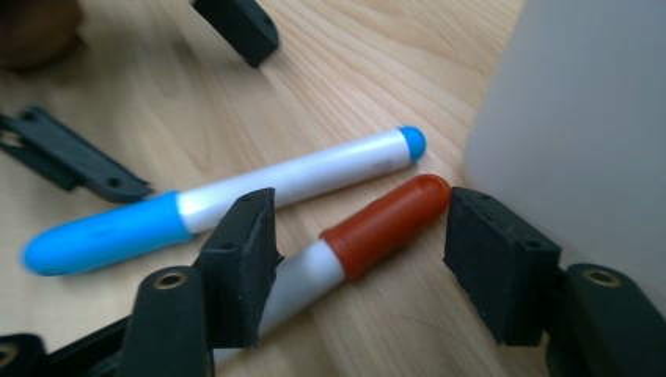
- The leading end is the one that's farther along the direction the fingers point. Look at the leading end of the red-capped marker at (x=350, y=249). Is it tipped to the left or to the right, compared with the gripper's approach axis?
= Right
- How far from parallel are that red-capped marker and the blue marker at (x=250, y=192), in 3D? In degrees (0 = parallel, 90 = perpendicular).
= 14°
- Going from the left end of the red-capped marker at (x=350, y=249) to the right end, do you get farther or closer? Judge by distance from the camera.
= Farther
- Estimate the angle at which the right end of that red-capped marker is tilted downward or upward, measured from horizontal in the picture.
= 34° up
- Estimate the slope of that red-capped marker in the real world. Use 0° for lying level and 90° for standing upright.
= 6°
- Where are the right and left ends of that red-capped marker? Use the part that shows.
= (x=446, y=182) and (x=249, y=317)
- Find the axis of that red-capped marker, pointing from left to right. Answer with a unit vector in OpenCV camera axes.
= (0.83, -0.52, 0.22)
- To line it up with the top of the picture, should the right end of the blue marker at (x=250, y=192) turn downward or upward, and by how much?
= Turn it 17° down
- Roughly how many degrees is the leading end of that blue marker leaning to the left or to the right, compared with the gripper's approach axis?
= 72° right
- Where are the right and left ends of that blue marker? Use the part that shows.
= (x=424, y=139) and (x=24, y=261)
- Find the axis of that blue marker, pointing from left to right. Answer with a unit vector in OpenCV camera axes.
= (0.93, -0.30, 0.22)
